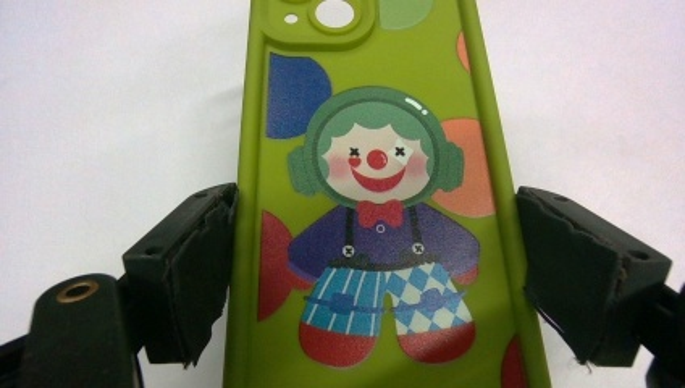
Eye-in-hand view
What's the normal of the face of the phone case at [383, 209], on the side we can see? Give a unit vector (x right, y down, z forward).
(0.03, -0.32, -0.95)
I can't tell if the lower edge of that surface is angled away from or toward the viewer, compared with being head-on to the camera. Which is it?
toward
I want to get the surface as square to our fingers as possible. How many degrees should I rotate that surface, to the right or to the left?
turn it left by 2°
